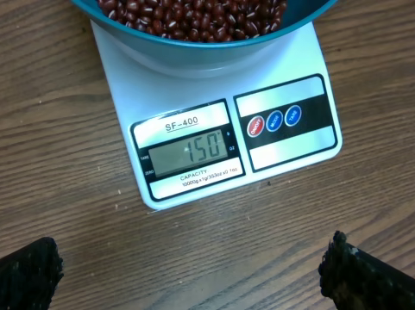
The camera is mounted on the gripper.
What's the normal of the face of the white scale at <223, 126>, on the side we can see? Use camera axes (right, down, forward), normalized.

x=0.14, y=0.04, z=-0.99

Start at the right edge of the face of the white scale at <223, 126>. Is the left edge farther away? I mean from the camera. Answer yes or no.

no

